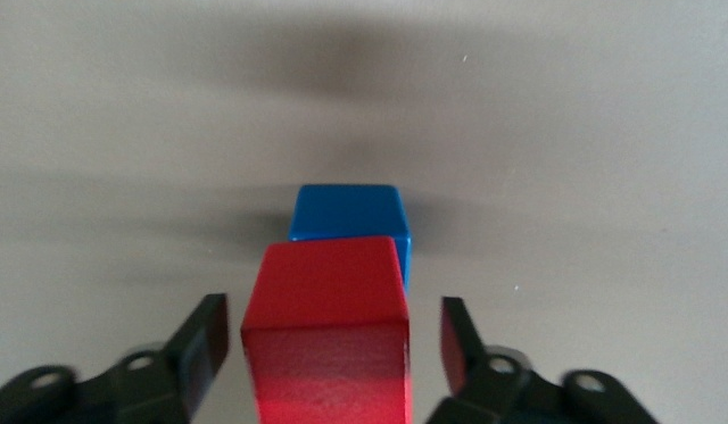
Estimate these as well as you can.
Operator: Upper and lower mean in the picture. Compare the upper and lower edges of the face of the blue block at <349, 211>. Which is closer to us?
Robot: lower
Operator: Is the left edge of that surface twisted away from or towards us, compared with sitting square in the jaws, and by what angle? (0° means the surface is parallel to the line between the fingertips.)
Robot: towards by 2 degrees
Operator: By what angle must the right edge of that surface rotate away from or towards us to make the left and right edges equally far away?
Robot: turn it towards us by 2 degrees
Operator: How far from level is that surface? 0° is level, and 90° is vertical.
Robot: 89 degrees
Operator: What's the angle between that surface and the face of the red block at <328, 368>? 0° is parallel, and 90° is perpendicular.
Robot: 87 degrees
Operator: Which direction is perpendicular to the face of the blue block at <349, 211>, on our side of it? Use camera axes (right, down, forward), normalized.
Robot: [0.03, -0.88, -0.47]
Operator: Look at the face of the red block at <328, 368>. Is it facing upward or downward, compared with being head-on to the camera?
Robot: down
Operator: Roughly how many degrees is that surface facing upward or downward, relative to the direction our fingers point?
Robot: down by 11 degrees
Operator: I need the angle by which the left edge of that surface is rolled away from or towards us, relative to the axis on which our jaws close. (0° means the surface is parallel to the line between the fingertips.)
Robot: towards by 1 degree
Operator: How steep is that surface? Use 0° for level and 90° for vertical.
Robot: 2 degrees
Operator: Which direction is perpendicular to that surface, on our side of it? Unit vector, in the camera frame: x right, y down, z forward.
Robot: [0.03, 0.43, -0.90]
